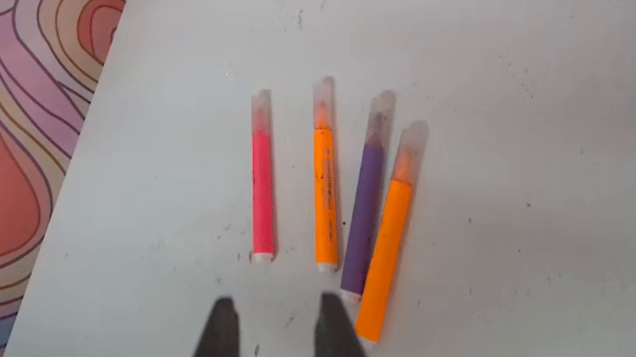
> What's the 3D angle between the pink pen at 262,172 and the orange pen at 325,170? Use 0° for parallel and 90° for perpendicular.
4 deg
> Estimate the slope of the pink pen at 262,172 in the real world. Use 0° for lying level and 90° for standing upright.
2 deg
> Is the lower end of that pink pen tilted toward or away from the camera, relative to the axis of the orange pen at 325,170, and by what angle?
toward by 2 deg
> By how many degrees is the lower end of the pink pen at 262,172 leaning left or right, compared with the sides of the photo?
right by 1 deg
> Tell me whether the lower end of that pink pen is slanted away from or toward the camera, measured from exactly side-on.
toward
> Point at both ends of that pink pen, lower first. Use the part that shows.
264,261 and 260,90
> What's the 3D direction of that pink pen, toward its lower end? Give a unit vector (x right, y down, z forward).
x=0.08, y=0.92, z=-0.38
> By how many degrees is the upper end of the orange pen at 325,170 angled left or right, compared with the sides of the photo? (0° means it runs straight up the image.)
left by 2 deg
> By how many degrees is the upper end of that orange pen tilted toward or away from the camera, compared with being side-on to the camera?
away by 23 deg
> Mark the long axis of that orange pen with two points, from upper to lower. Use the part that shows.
321,77 and 328,271
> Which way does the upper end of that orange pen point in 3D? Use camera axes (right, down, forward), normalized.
x=-0.02, y=-0.93, z=0.36
